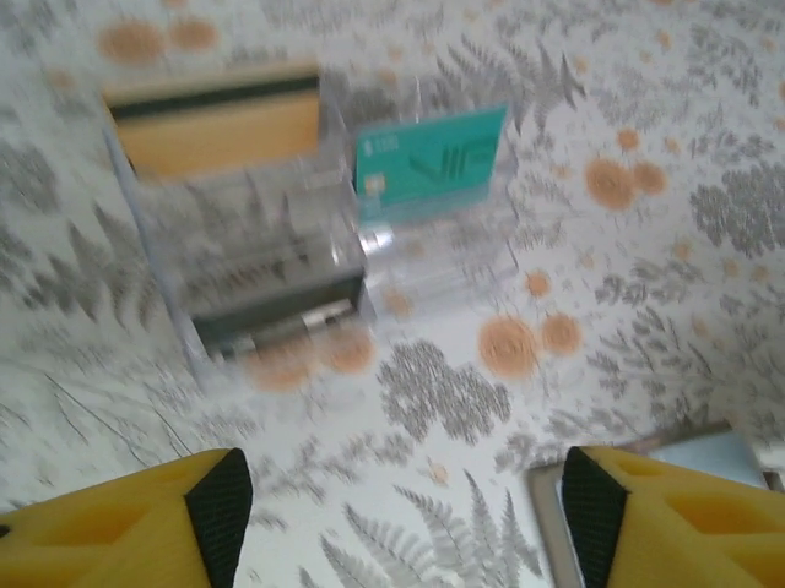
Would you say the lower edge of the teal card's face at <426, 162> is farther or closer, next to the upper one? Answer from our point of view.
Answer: farther
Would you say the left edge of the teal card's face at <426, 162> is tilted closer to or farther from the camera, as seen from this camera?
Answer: closer to the camera
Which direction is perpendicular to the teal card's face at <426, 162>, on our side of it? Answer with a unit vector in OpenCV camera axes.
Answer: [0.44, 0.63, -0.64]
